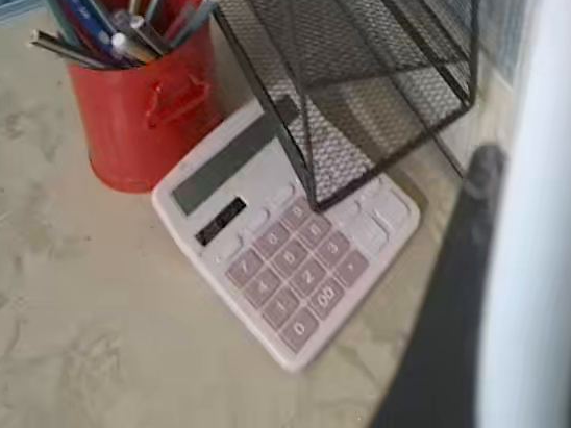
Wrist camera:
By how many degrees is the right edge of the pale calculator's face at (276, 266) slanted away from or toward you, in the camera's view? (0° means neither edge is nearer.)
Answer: toward by 1°
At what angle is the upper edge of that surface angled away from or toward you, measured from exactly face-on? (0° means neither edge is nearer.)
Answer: away by 23°
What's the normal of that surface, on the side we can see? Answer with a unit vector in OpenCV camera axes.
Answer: x=0.00, y=-0.43, z=-0.90
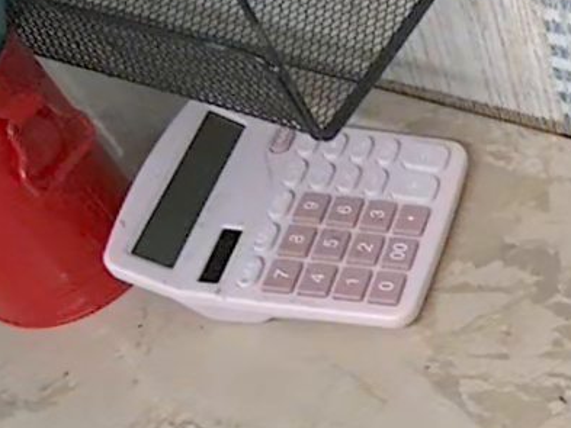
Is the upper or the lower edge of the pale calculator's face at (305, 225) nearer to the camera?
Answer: lower
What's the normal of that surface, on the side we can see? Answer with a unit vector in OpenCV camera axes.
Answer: x=-0.25, y=-0.67, z=-0.70
